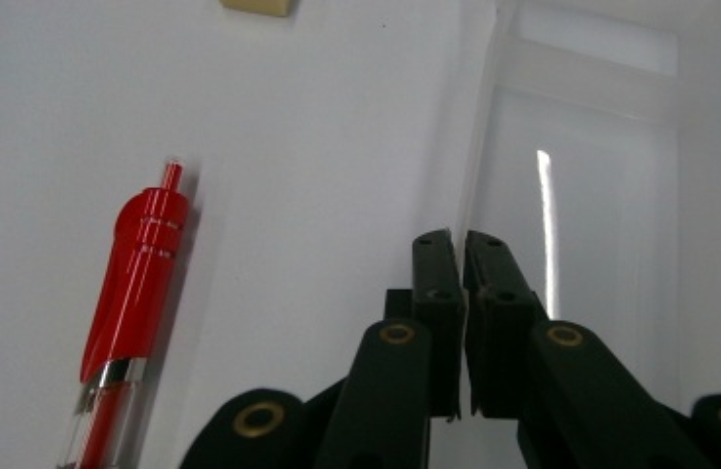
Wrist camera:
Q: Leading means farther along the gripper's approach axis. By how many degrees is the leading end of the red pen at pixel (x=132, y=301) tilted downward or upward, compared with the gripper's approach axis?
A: Upward by 55°.
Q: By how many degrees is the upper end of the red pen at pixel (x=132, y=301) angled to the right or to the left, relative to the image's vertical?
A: To the right by 14°.
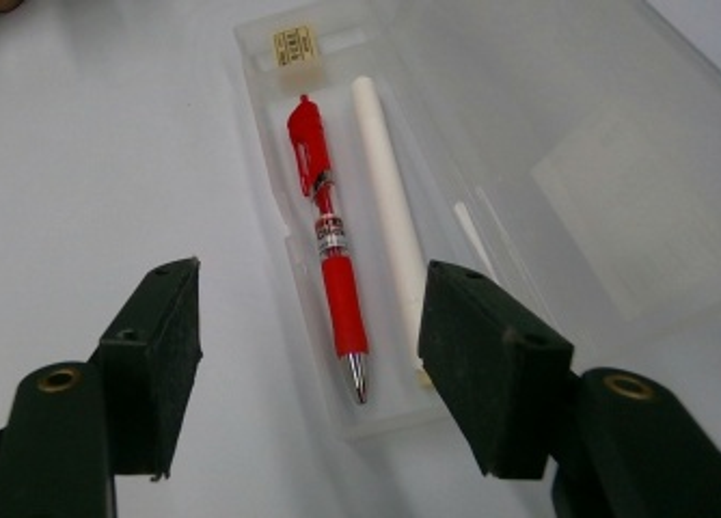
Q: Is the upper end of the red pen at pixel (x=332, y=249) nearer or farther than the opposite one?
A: Farther.
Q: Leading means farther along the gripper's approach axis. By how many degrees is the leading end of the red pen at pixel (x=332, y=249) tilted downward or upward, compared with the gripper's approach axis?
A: Upward by 41°.
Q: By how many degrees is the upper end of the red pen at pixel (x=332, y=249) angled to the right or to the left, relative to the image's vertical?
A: To the left by 12°.
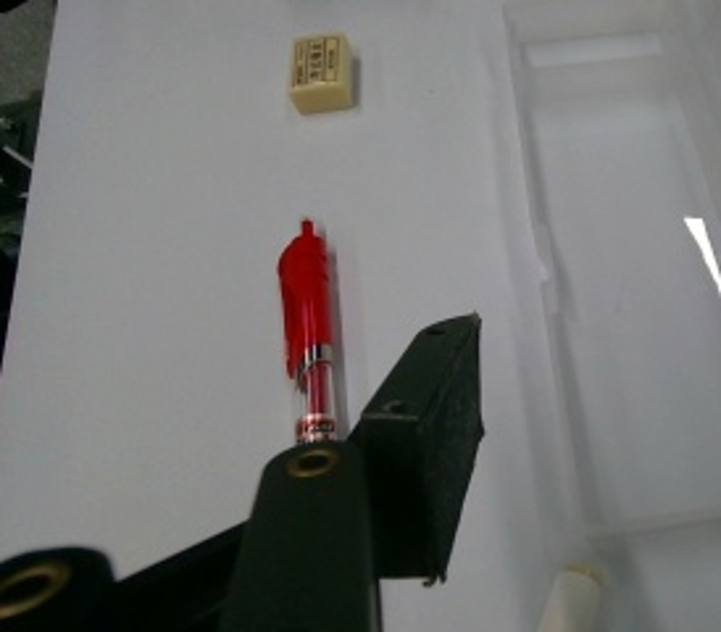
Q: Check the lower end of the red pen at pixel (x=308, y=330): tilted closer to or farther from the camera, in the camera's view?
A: Closer to the camera.
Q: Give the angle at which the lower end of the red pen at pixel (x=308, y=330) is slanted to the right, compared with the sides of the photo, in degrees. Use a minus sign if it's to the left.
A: 4
